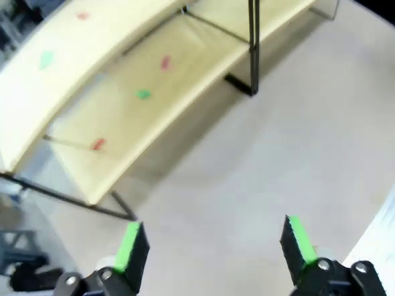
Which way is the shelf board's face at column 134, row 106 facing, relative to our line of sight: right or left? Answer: left
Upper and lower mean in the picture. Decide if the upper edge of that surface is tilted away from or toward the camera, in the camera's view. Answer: away from the camera
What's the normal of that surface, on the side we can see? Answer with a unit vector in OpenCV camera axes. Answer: (-0.19, -0.36, -0.91)
